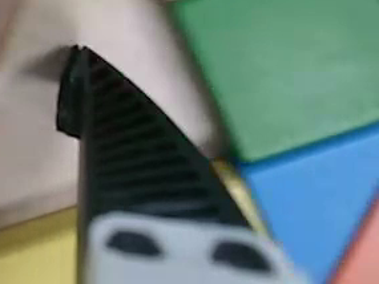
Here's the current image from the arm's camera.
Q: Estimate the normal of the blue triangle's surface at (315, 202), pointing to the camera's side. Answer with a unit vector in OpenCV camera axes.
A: (0.27, 0.47, -0.84)
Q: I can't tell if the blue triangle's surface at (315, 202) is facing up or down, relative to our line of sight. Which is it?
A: down
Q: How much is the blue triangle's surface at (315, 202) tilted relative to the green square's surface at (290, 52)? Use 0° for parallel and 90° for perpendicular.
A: 3 deg
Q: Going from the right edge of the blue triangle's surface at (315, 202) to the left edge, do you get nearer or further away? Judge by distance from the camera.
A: nearer
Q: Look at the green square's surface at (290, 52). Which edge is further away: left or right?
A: right
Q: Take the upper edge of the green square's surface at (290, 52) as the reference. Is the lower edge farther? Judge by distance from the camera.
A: yes
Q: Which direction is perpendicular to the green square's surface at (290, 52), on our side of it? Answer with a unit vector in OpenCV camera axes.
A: (0.23, 0.50, -0.84)
